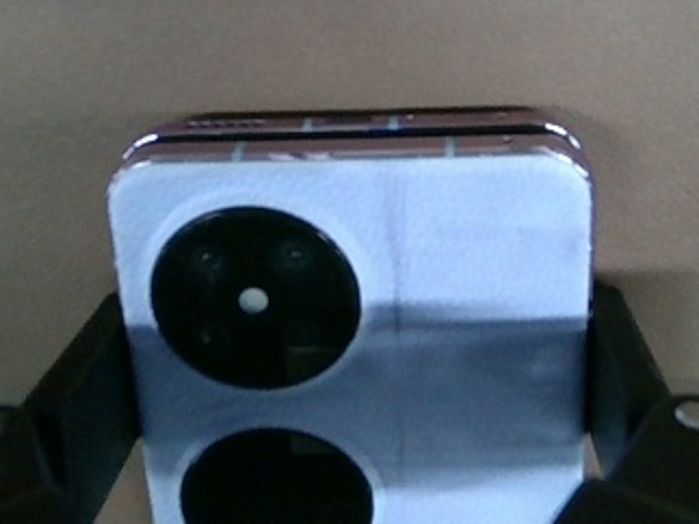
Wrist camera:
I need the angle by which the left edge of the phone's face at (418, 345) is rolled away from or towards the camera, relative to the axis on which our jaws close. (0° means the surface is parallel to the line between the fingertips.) 1 deg towards.
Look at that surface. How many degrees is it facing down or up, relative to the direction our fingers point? 7 deg down.
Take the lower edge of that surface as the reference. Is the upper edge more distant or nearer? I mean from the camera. Nearer.
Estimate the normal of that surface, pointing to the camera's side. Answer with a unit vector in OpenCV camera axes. [-0.05, 0.50, -0.86]
